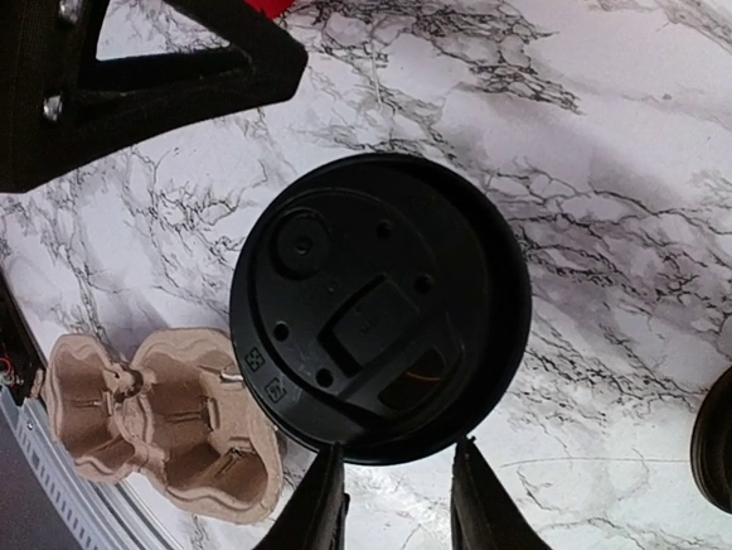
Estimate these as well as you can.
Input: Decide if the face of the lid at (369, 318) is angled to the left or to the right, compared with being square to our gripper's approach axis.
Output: Left.
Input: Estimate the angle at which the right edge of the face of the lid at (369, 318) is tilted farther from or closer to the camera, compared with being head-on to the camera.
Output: Closer by 19 degrees.
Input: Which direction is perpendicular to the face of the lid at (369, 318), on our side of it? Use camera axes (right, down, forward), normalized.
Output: [-0.33, -0.14, -0.93]
